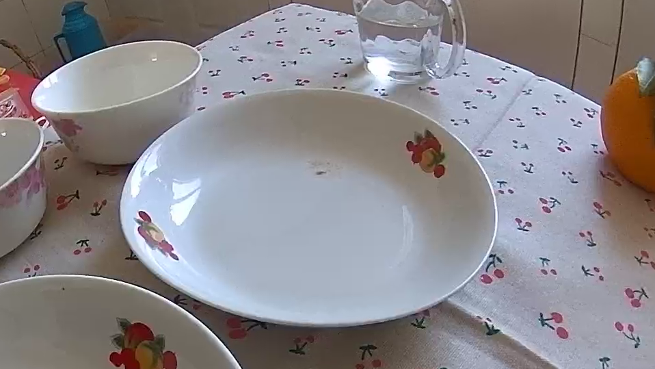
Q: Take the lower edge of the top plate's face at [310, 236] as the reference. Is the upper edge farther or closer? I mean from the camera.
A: Farther.
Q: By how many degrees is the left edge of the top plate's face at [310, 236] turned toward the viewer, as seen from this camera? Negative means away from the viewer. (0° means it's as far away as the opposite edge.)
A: 0
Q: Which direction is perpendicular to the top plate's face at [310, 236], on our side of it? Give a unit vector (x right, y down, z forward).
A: x=0.01, y=-0.79, z=-0.61
